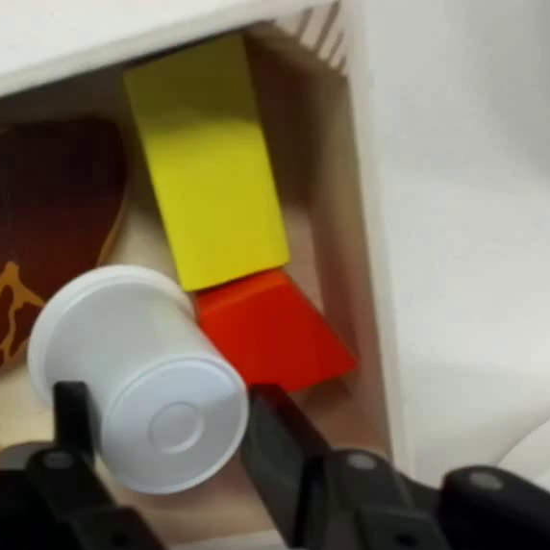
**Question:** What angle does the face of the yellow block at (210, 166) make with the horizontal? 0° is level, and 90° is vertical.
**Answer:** 4 degrees.

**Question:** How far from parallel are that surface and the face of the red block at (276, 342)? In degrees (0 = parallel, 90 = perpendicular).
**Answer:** 6 degrees.

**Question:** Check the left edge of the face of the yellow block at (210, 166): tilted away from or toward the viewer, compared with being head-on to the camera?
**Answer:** Toward.

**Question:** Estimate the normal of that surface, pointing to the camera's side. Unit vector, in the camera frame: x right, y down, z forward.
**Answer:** [0.22, 0.24, -0.95]

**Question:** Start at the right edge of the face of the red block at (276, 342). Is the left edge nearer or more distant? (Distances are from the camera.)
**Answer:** Nearer.

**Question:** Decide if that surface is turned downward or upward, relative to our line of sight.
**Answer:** Down.

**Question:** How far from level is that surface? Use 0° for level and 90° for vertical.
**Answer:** 9 degrees.

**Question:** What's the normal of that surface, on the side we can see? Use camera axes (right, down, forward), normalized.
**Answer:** [0.26, 0.15, -0.95]

